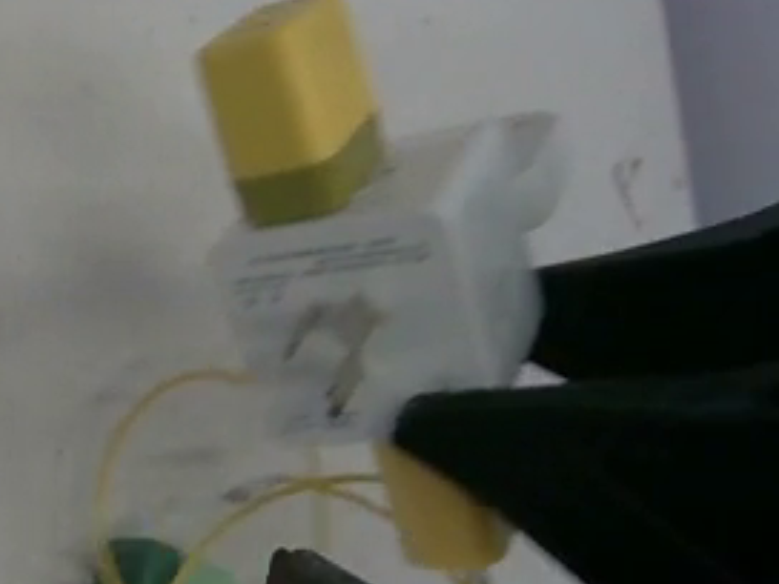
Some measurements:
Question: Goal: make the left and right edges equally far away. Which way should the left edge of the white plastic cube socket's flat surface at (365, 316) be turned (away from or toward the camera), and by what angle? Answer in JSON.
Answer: {"turn": "toward", "degrees": 15}

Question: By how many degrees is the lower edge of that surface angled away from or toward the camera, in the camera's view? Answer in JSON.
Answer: {"direction": "away", "degrees": 24}

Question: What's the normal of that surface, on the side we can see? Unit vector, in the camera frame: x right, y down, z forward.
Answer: [-0.21, 0.38, -0.90]

